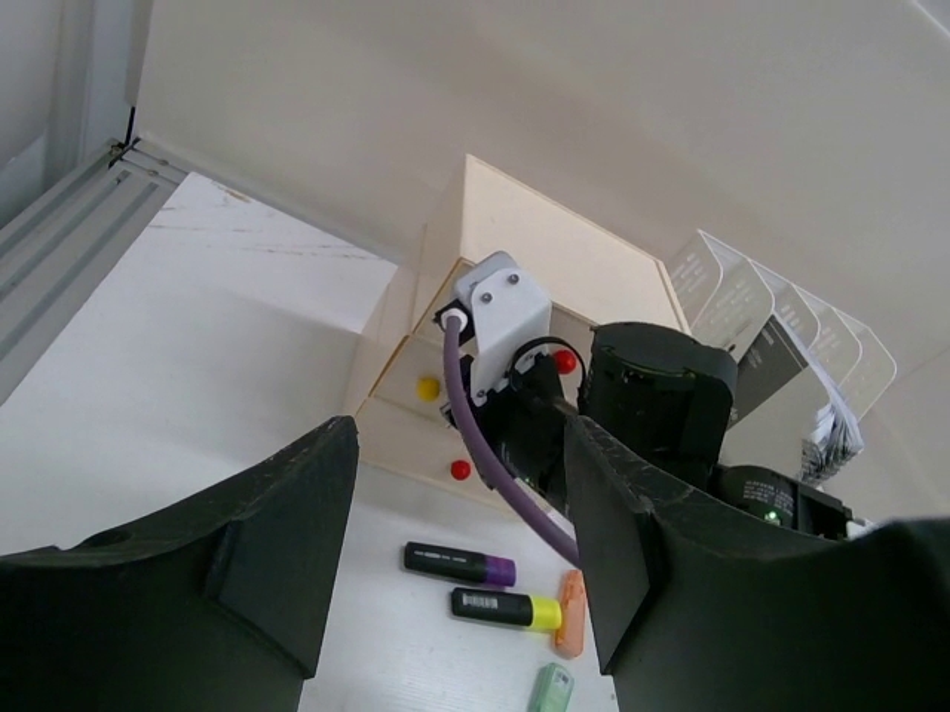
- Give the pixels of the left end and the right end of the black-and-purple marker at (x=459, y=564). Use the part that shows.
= (x=403, y=553) and (x=516, y=576)
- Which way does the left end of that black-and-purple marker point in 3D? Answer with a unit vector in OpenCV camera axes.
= x=-0.89, y=-0.31, z=-0.34
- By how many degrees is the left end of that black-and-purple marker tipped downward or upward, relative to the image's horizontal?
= 11 degrees upward
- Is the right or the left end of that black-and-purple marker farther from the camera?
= The right end
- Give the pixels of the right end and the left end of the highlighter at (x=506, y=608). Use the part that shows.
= (x=562, y=614) and (x=450, y=601)
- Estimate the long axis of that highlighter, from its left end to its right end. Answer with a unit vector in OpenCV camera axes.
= x=0.89, y=0.27, z=0.37
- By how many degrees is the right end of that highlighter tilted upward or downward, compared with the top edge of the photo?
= 7 degrees downward
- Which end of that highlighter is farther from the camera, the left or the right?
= The right end
